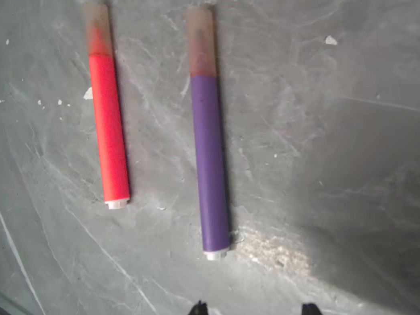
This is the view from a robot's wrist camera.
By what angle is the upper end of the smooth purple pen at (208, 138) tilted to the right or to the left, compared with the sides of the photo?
4 degrees left

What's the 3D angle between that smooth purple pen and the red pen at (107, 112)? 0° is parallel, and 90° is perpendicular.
3 degrees

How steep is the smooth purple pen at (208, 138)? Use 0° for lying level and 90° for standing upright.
1 degree

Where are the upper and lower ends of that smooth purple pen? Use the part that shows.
(199, 6) and (218, 259)

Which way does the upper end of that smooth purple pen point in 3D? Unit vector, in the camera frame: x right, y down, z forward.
[-0.08, -1.00, 0.04]

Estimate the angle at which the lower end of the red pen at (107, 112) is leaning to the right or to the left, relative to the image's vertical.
6 degrees right

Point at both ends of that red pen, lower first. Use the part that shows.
(117, 208) and (95, 2)

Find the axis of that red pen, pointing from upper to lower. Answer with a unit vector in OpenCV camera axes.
[0.12, 0.99, -0.06]

